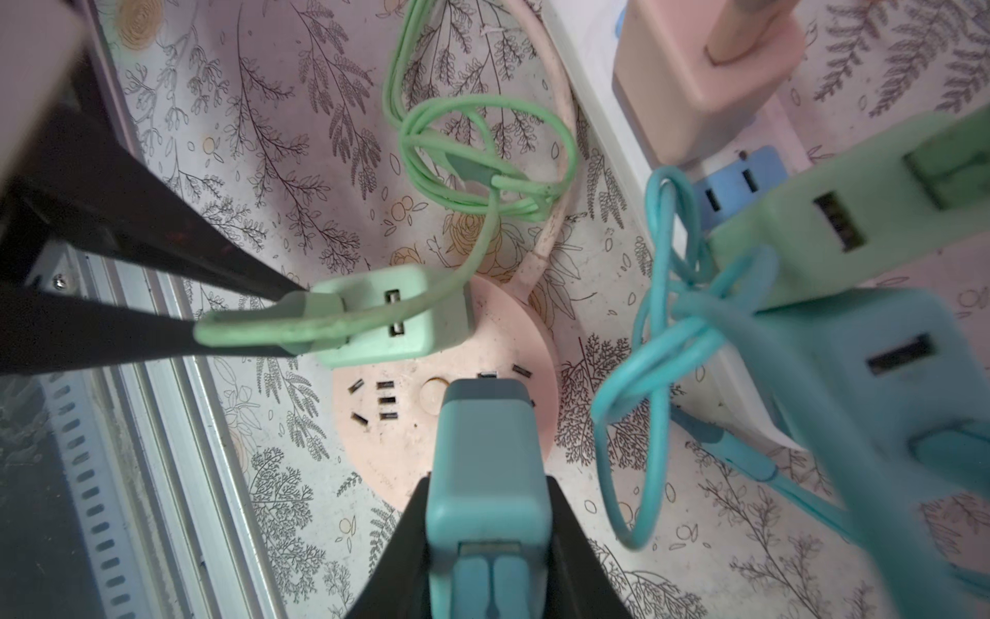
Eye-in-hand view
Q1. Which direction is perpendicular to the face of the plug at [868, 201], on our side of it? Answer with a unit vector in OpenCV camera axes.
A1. (-0.26, -0.03, -0.97)

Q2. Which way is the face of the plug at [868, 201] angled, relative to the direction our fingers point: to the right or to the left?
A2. left

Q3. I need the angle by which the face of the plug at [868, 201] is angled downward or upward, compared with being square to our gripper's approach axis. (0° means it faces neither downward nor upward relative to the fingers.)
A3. up by 30°

